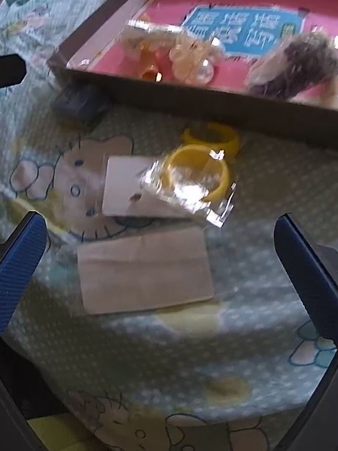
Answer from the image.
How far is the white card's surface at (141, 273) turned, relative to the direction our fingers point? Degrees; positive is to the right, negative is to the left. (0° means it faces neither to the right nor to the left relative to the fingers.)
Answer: -7
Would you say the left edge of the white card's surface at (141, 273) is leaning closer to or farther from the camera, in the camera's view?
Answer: Farther from the camera.
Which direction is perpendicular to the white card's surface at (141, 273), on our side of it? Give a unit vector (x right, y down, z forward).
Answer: x=-0.07, y=-0.07, z=-0.99
